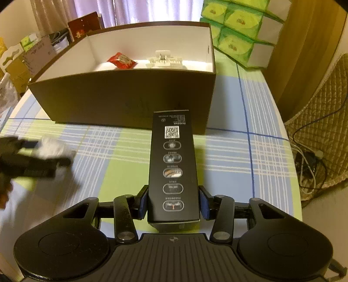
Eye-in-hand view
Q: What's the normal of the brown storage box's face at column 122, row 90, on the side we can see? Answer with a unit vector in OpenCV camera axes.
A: (-0.15, 0.83, -0.54)
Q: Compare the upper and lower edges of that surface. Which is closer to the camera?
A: upper
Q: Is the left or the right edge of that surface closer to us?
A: right
